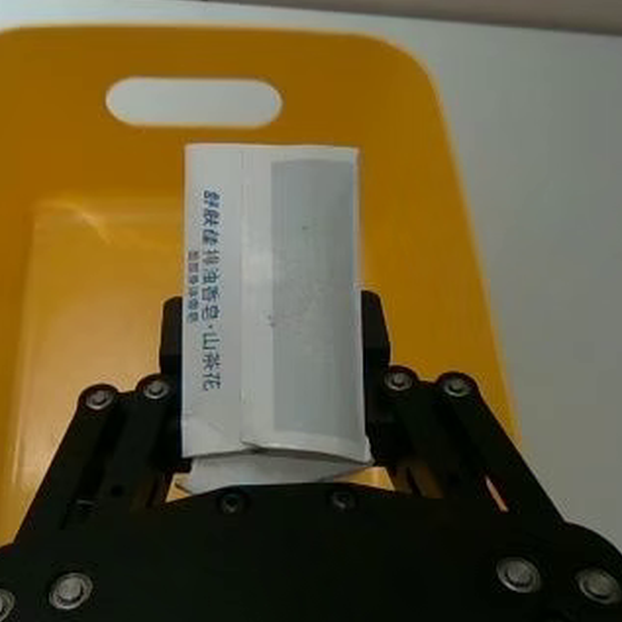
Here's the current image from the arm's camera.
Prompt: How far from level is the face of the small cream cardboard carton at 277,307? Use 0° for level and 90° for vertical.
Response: 16 deg

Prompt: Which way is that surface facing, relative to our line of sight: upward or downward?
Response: up

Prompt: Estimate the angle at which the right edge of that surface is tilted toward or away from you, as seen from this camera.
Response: 2 deg toward

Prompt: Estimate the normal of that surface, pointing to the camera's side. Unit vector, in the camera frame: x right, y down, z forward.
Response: x=0.01, y=-0.23, z=-0.97

